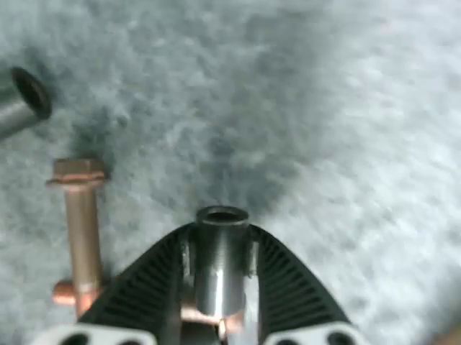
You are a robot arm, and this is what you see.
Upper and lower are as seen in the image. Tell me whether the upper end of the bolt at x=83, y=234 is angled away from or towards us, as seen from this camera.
Towards us.
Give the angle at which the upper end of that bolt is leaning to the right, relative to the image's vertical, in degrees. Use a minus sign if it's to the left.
-5
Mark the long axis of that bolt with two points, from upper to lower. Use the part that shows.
x=76, y=159 and x=91, y=313
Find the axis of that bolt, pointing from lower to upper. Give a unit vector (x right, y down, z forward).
[0.05, -0.95, -0.30]
